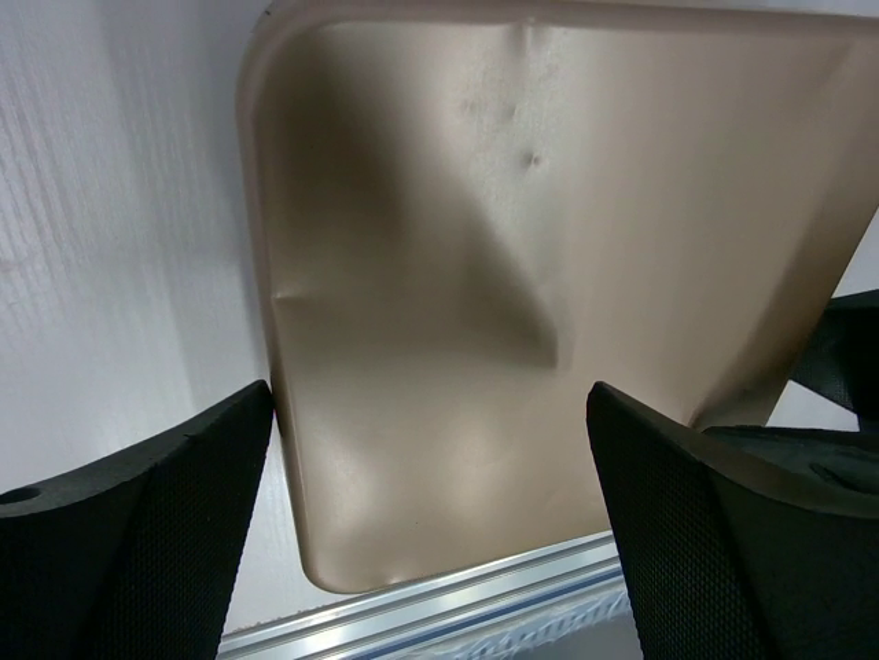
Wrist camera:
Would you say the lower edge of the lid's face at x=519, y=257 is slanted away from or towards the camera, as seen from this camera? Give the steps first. Normal (right, down, forward): (0.30, 0.53, -0.80)
Result: Away
